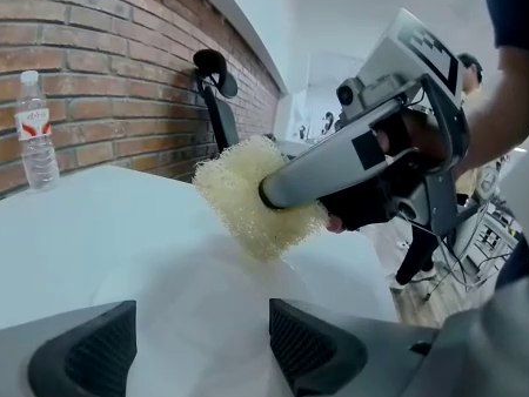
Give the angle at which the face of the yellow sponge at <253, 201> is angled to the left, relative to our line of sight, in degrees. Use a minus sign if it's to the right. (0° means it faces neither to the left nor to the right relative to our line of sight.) -17
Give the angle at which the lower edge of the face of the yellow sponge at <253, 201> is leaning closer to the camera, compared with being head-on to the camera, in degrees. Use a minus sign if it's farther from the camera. 3
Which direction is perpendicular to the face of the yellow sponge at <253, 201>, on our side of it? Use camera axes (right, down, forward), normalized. x=0.35, y=-0.07, z=-0.93
